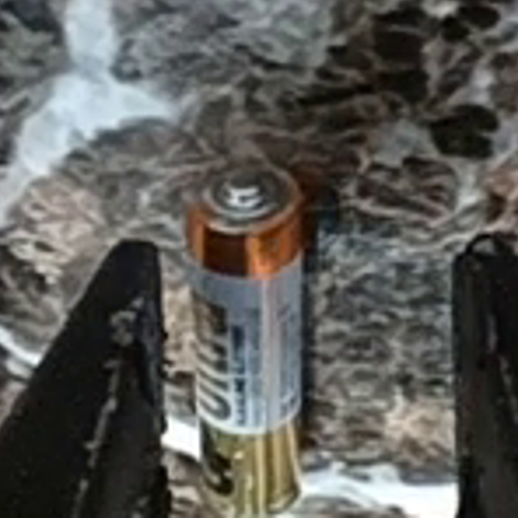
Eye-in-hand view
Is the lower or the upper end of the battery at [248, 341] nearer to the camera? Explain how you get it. Ends: lower [250, 516]; upper [246, 166]
Axis, upper to lower (right, down, forward): x=0.00, y=0.72, z=0.70
Result: the upper end
